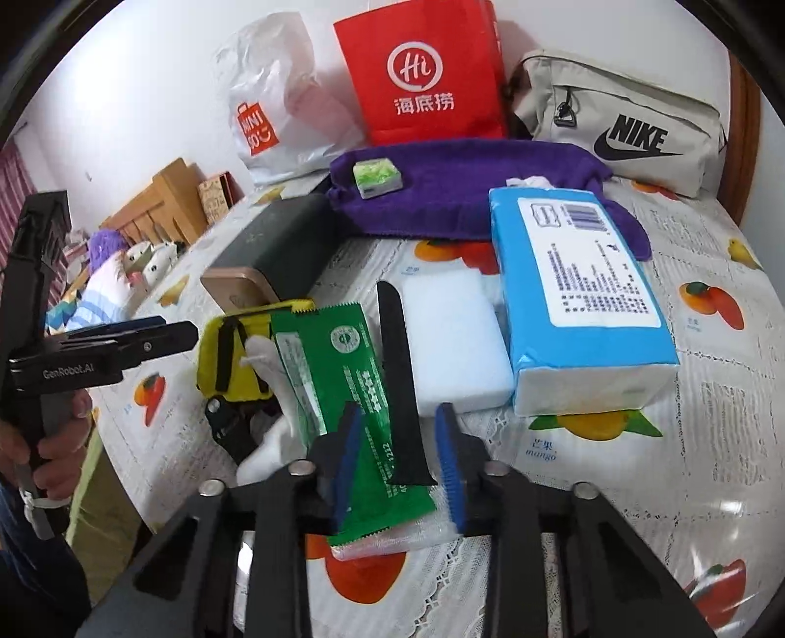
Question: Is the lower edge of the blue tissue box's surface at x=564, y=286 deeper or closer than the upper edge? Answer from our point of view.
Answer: Closer.

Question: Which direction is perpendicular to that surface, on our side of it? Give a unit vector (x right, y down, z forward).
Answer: (-0.24, -0.62, -0.75)

